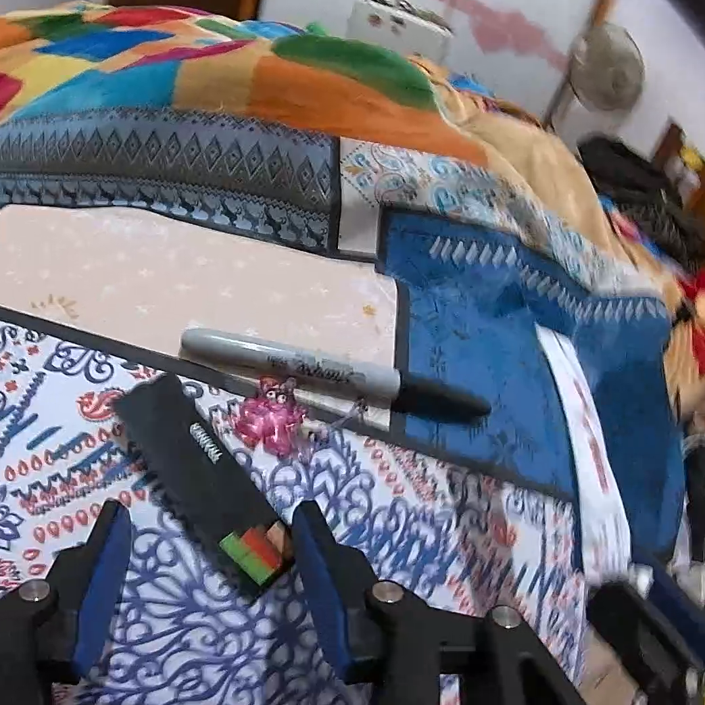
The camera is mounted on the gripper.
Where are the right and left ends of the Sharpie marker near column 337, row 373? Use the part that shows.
column 489, row 415 and column 181, row 337
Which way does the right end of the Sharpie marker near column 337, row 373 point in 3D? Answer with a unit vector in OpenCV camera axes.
[0.93, 0.24, 0.28]
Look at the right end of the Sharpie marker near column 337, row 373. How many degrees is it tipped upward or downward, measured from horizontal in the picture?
14 degrees down
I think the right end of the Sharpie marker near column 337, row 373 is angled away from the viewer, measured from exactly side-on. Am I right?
Yes
